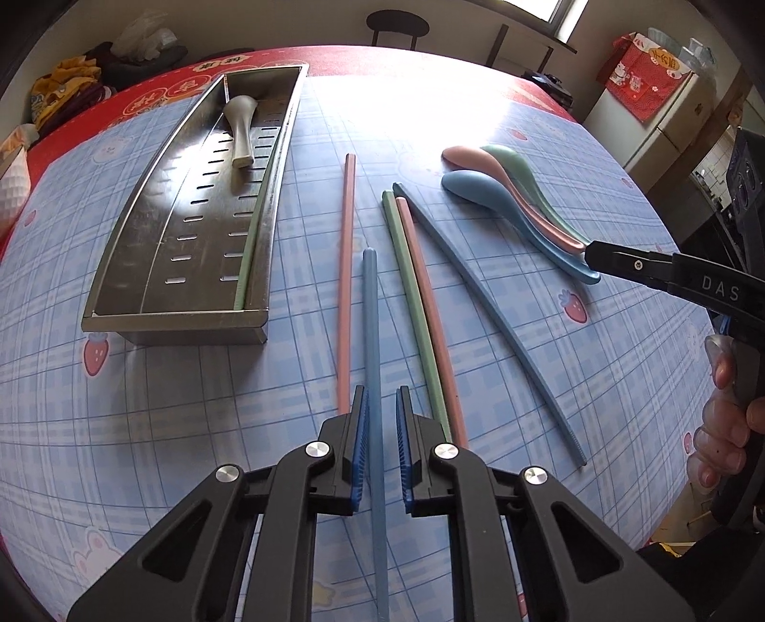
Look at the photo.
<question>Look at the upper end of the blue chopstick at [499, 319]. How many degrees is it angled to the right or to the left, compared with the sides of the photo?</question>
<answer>left by 34 degrees</answer>
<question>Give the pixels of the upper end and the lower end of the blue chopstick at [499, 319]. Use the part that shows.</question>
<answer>[393, 183] and [584, 465]</answer>
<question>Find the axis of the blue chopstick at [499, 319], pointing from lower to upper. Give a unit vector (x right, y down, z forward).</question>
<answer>[-0.51, -0.81, 0.28]</answer>
